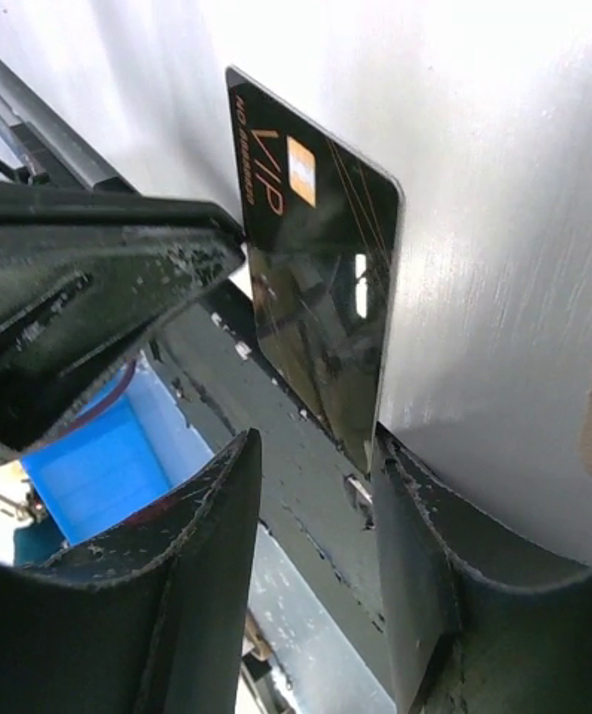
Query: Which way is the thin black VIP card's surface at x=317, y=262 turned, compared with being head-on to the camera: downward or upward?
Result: Downward.
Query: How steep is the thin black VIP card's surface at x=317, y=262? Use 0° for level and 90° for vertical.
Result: 1°.
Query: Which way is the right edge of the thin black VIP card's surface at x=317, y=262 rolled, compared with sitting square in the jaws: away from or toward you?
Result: Toward me.
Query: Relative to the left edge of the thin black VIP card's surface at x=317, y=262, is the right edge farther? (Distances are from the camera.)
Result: No.
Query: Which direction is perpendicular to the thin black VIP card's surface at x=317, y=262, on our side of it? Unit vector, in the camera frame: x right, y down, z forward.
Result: (-0.83, 0.43, -0.35)
